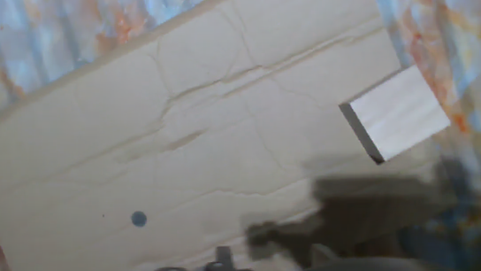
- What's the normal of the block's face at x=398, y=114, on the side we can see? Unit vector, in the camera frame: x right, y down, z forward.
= [-0.09, 0.06, -0.99]
